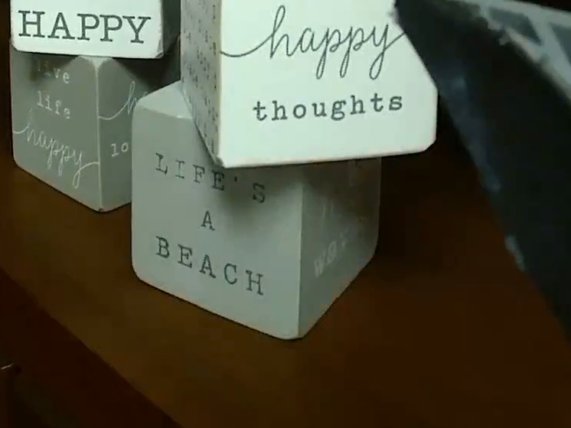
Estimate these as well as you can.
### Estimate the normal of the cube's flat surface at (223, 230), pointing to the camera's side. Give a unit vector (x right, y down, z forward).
x=-0.49, y=0.39, z=-0.78

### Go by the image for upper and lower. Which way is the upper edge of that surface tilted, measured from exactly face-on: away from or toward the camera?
Toward.

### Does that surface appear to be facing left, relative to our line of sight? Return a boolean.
True

